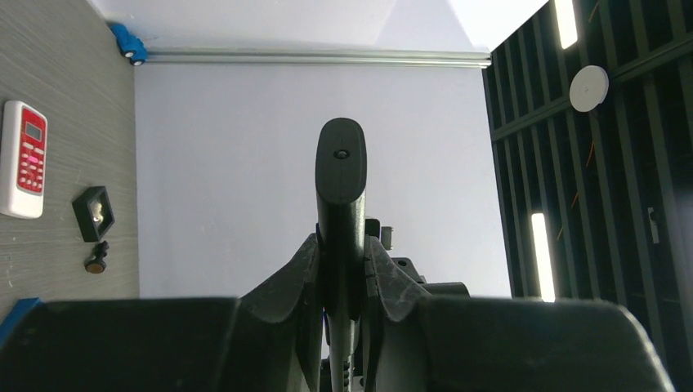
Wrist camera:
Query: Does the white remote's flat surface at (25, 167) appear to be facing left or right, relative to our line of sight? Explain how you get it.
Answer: Normal (right, down, forward): [0.99, -0.06, 0.16]
Result: right
